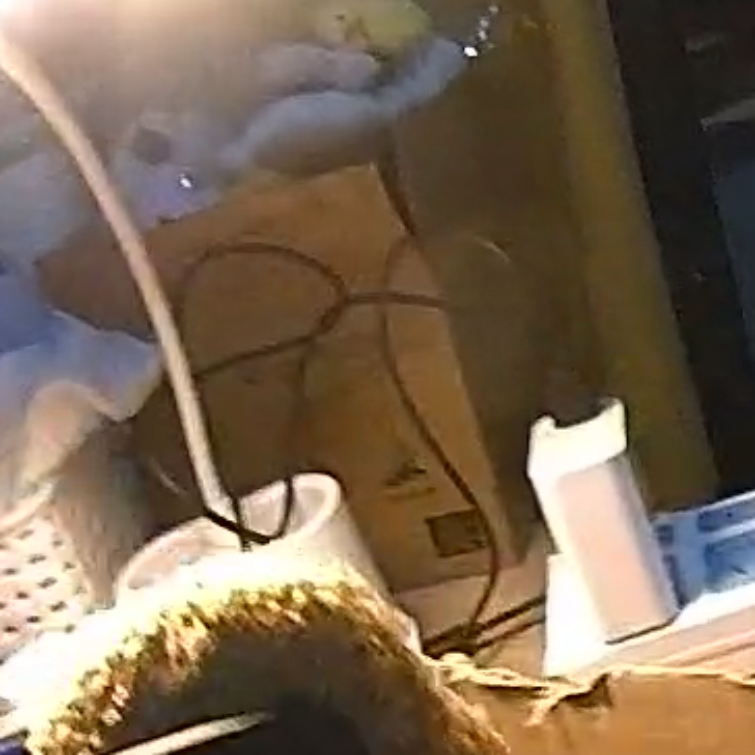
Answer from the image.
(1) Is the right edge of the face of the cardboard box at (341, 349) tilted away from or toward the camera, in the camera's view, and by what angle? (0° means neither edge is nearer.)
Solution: away by 7 degrees
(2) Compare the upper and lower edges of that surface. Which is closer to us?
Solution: upper
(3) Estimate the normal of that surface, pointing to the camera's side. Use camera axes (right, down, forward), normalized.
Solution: x=0.13, y=0.44, z=-0.89
